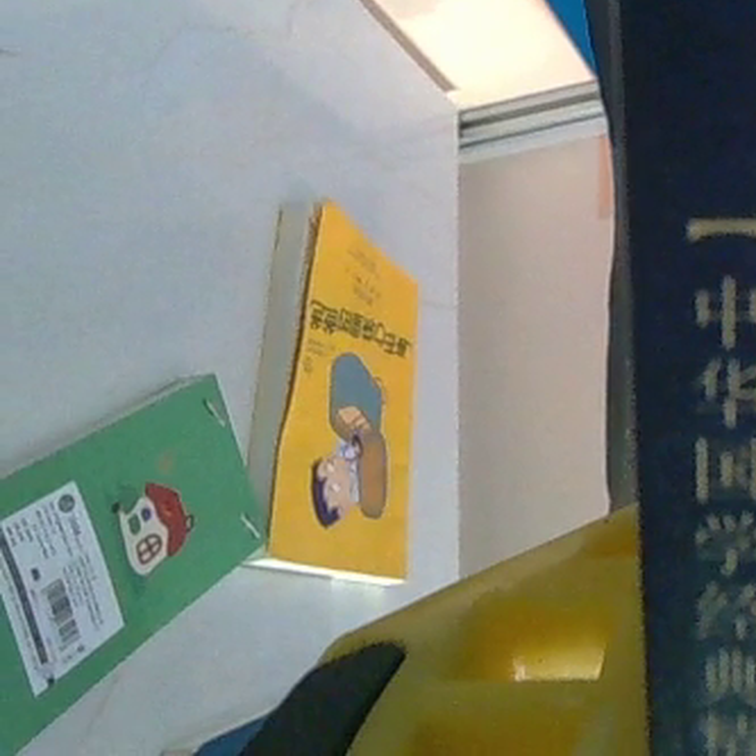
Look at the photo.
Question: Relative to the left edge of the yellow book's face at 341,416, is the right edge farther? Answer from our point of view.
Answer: Yes

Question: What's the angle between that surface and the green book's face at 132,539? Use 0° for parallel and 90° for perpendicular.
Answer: 3 degrees

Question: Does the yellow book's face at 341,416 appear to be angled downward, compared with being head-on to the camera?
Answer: No

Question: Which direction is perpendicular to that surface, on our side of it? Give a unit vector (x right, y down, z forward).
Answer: [0.87, -0.11, -0.47]

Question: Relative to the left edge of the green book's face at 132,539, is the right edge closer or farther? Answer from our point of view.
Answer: Farther

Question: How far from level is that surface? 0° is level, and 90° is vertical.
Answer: 1 degree

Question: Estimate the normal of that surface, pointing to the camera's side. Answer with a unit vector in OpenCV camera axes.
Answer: [0.85, -0.14, -0.51]

